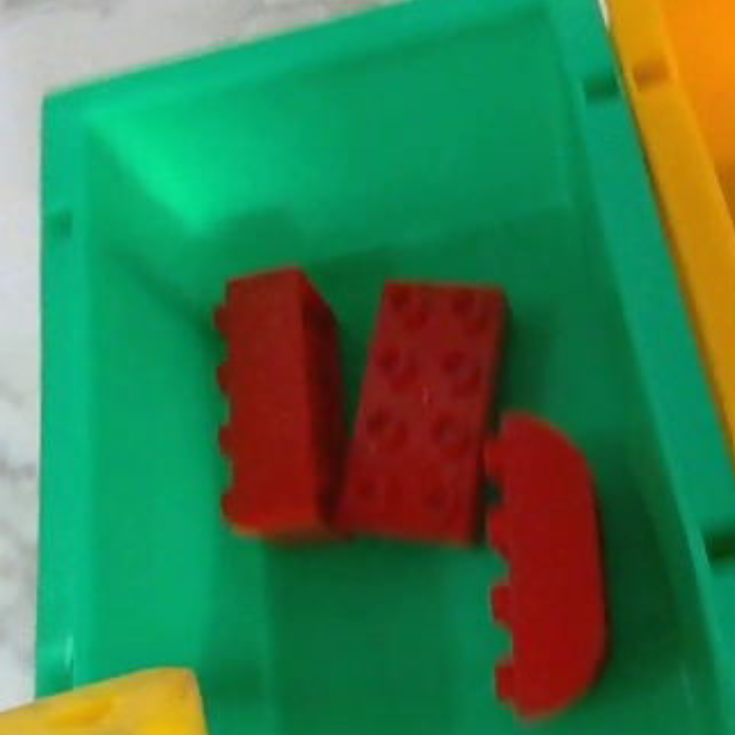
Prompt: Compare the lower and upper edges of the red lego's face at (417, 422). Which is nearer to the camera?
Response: Lower.

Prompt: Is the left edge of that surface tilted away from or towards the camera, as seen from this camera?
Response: Away.

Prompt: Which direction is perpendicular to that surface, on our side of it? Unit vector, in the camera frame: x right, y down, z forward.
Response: x=-0.21, y=-0.33, z=-0.92

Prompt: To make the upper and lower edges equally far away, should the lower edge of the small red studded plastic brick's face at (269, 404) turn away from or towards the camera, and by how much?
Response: Turn it 18 degrees away from the camera.

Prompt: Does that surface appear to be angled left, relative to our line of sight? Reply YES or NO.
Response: YES

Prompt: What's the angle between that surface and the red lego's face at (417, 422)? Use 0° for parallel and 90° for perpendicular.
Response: 5 degrees.

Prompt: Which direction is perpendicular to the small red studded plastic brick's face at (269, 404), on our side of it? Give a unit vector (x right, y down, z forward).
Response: x=-0.29, y=-0.32, z=-0.90

